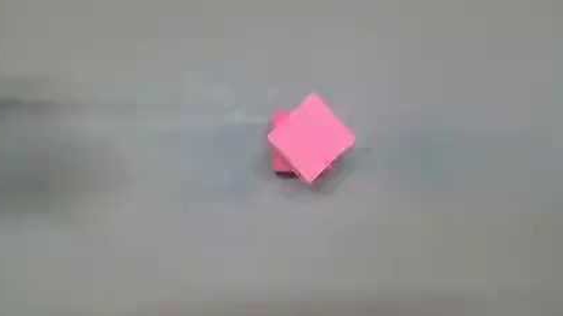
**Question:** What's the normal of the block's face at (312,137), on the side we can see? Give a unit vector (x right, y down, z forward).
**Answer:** (0.01, -0.08, -1.00)

